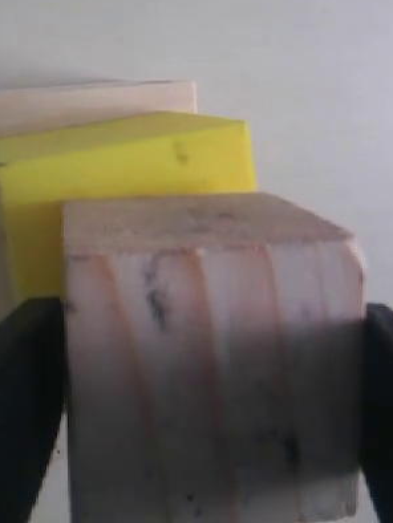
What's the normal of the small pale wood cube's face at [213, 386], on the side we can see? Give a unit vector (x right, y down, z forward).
[0.17, 0.20, -0.96]
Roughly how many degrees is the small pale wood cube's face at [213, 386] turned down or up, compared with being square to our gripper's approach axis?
16° up
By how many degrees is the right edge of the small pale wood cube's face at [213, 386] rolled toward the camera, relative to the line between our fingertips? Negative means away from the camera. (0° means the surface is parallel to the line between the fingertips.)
-11
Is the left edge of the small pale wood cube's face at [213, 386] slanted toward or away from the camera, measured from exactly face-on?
Toward
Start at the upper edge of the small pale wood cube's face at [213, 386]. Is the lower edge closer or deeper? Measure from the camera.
Deeper
